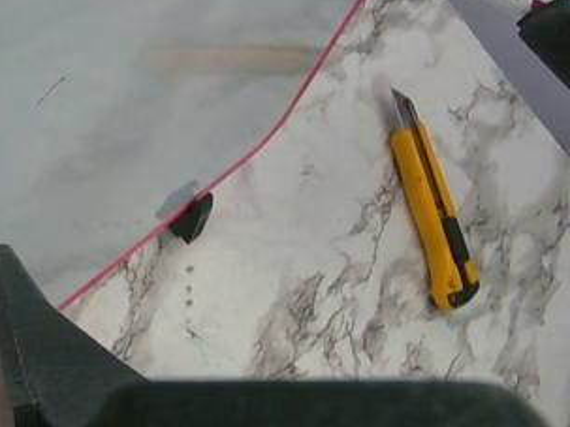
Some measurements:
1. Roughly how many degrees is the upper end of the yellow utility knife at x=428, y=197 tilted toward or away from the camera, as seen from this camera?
7 degrees away
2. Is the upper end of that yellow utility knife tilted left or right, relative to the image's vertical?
left
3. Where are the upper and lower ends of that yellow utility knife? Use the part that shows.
x=395, y=90 and x=462, y=309
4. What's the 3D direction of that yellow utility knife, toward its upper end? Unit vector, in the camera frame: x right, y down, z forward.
[-0.22, -0.97, 0.13]
